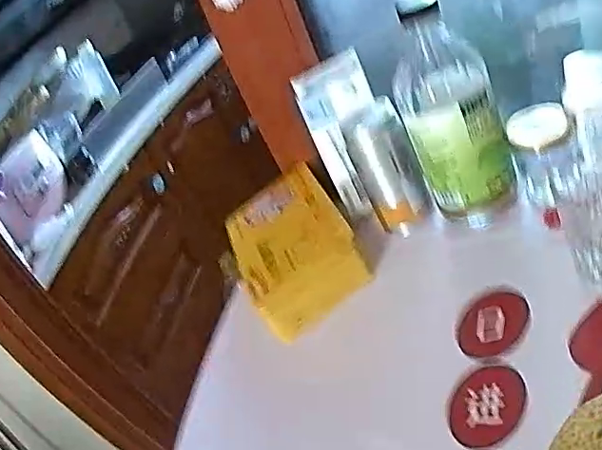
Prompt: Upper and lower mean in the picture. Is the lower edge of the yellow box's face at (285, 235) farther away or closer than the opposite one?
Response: closer

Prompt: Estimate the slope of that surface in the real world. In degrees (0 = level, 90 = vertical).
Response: 1°

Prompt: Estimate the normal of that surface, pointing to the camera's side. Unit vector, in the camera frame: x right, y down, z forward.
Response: [-0.48, -0.73, -0.49]

